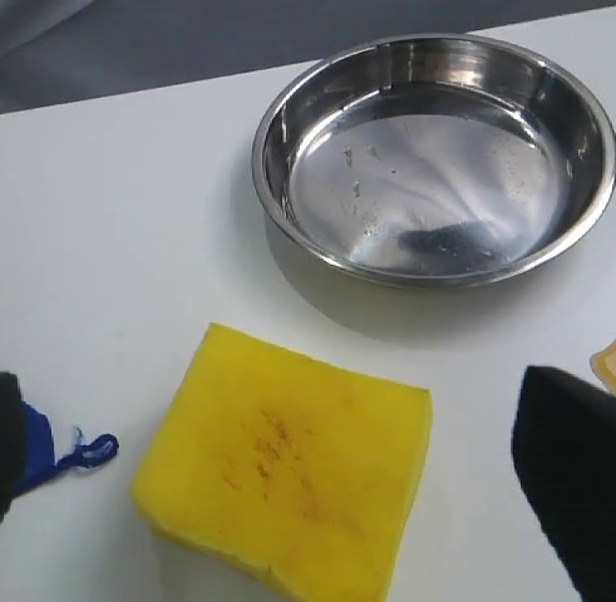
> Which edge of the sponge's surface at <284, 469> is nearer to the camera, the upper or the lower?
the lower edge
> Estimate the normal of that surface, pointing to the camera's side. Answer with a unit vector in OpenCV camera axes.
[-0.08, -0.54, -0.84]
